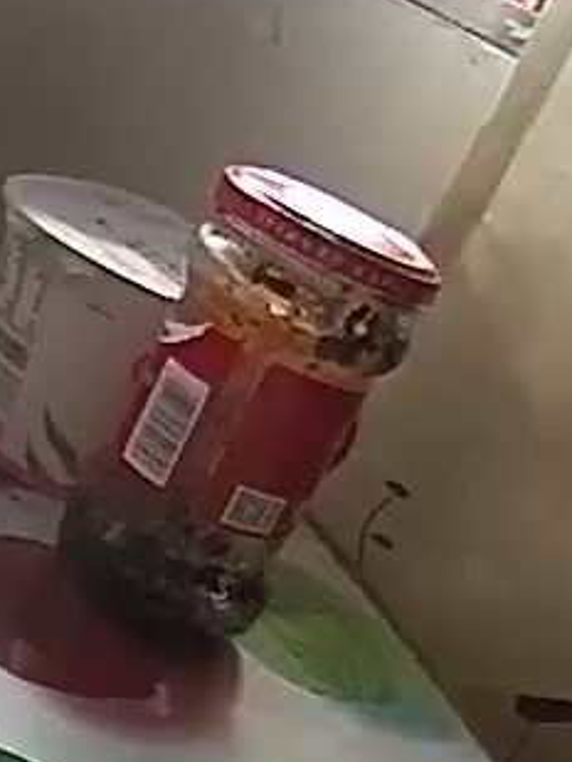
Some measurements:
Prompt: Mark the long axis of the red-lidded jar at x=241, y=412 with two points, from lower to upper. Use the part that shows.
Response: x=133, y=626 and x=346, y=201

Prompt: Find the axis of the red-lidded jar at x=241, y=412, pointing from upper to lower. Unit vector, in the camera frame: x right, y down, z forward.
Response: (-0.45, 0.86, 0.26)

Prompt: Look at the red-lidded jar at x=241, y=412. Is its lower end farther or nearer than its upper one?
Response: farther

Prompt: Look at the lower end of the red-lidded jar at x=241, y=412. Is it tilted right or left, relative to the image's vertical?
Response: left

